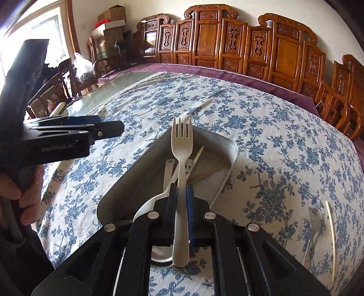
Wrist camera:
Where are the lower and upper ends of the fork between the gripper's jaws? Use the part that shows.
(181, 266) and (182, 117)
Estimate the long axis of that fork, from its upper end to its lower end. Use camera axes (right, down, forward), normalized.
[0.00, 0.71, -0.71]
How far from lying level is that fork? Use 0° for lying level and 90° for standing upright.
2 degrees
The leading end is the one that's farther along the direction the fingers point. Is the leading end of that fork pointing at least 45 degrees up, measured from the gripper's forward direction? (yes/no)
No
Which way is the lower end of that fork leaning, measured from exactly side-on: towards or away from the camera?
Towards
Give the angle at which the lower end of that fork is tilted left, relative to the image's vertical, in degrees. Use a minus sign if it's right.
0
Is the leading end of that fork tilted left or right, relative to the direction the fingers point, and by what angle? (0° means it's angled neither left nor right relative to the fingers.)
0 degrees
